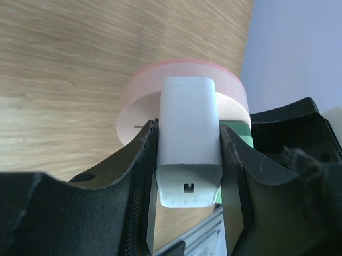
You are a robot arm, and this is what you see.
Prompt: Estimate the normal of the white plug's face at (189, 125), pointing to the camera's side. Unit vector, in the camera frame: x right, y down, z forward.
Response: x=-0.02, y=-0.61, z=-0.79

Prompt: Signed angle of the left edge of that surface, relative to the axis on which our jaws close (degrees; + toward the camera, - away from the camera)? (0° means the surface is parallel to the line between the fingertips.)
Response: 2

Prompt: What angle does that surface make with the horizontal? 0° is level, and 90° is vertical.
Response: 73 deg

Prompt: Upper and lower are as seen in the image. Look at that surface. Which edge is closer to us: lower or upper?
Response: Lower

